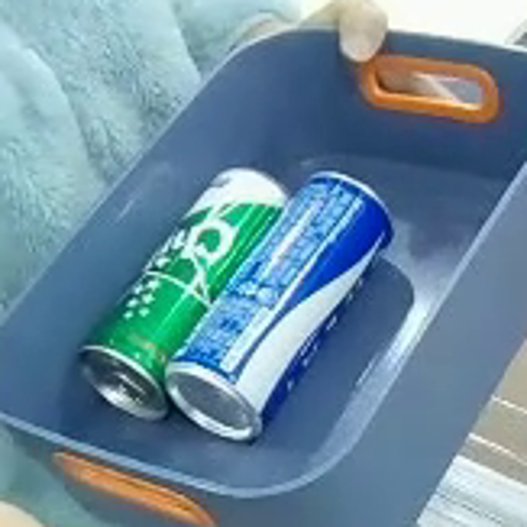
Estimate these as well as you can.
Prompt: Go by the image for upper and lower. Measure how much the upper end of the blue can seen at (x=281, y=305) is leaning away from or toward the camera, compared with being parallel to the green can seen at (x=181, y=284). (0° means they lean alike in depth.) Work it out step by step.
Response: Ends: upper (x=363, y=186); lower (x=199, y=425)
Axis, lower to upper (right, down, forward): [0.50, -0.72, 0.48]
Other ends: upper (x=263, y=173); lower (x=100, y=397)
Other axis, lower to upper: [0.50, -0.72, 0.48]
Result: 0 deg

